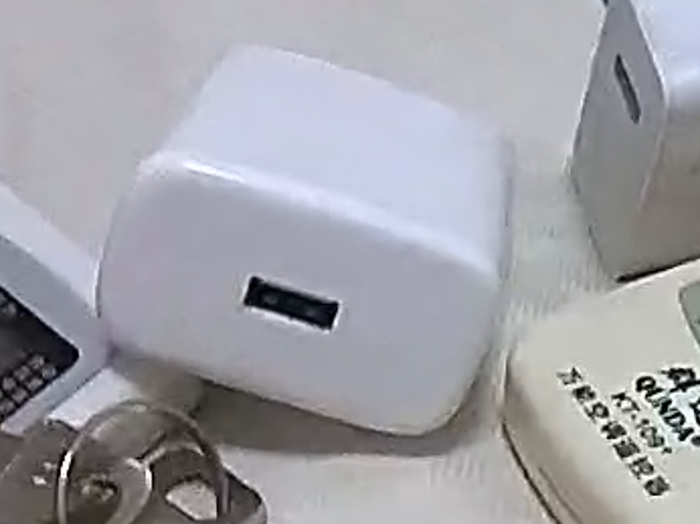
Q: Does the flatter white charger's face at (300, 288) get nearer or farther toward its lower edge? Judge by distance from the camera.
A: Farther
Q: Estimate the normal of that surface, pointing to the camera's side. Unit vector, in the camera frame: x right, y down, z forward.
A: x=-0.12, y=0.35, z=-0.93
